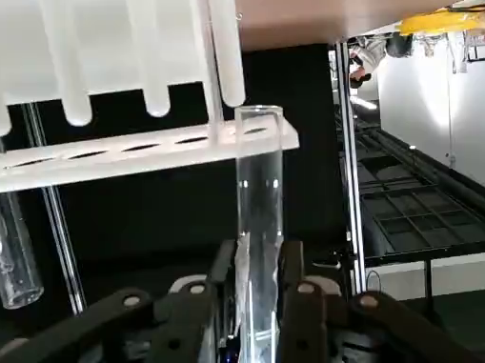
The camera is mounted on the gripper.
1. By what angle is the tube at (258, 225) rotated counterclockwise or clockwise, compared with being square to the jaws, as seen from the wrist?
2° CW
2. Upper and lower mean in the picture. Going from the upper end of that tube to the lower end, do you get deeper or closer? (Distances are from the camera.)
Deeper
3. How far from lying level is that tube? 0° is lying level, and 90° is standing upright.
80°
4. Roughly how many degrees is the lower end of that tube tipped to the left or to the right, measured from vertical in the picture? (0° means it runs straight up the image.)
1° left
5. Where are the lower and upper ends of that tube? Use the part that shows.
(256, 362) and (261, 106)
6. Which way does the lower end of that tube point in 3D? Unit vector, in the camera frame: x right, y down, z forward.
x=-0.01, y=0.97, z=0.22
